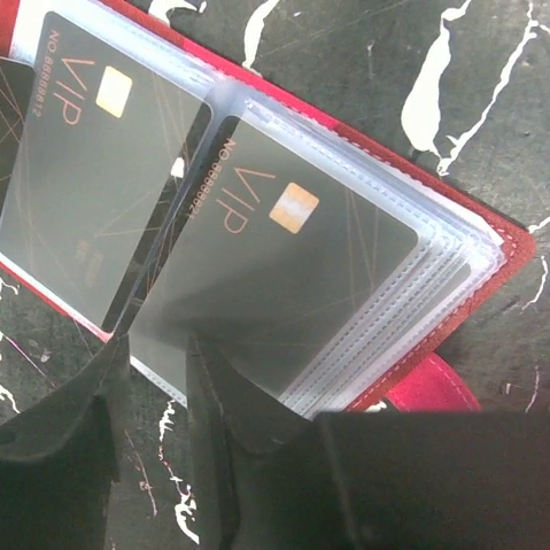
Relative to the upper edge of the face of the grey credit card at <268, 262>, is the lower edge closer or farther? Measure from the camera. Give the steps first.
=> Normal (right, down, forward): x=-0.31, y=0.36, z=-0.88
Result: farther
